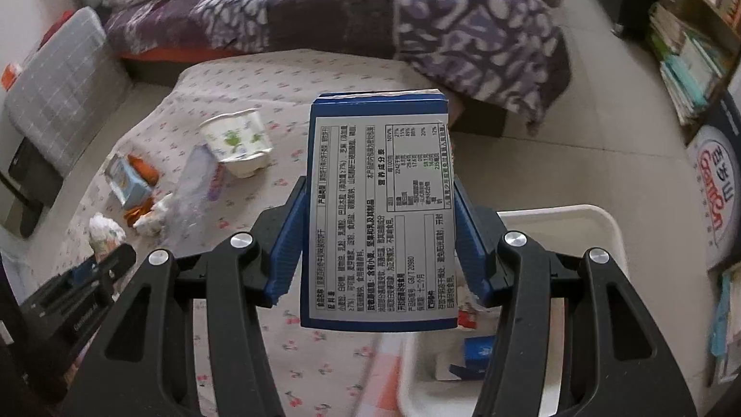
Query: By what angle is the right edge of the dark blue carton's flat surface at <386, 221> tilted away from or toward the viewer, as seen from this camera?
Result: toward by 2 degrees
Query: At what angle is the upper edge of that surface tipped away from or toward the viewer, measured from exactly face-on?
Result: away by 4 degrees
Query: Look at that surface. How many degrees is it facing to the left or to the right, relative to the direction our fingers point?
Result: left by 5 degrees
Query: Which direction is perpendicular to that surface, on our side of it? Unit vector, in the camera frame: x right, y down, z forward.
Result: (-0.09, -0.10, -0.99)
